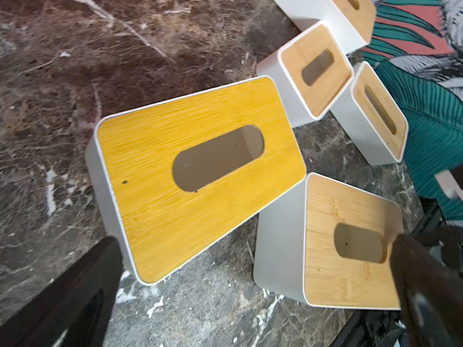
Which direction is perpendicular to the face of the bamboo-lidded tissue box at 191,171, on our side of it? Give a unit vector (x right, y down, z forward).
[0.53, -0.10, -0.84]
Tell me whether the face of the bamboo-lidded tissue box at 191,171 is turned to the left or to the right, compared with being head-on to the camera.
right
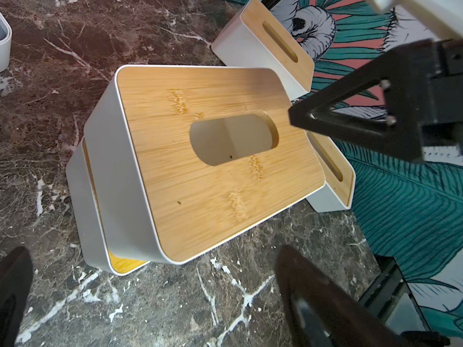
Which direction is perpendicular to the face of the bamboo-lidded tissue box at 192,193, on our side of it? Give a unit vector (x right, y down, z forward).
[0.69, -0.25, -0.67]
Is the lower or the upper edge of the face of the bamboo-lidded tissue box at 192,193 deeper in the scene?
upper
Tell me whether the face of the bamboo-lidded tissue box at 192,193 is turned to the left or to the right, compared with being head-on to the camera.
right
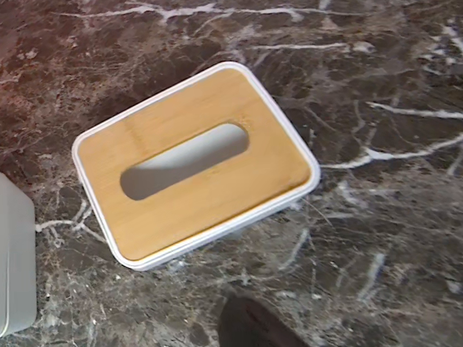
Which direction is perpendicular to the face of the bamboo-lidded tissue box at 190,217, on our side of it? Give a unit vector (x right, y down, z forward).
[0.12, -0.25, -0.96]
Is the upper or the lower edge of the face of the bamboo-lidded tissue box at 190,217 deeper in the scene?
upper
